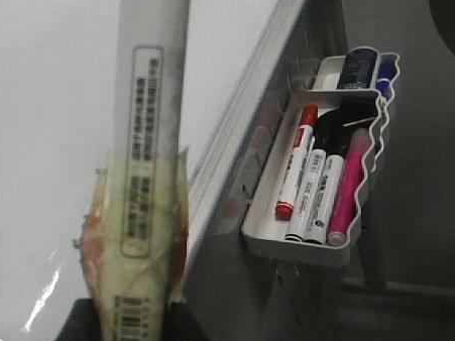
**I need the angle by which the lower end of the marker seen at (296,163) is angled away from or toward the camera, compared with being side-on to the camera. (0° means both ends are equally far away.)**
47° toward

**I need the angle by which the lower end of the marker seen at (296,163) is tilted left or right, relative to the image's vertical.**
15° left

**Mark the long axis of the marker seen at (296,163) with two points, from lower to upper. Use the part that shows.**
(281,220) and (312,104)

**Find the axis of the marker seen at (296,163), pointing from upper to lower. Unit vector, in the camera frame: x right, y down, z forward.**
[-0.26, 0.68, -0.69]

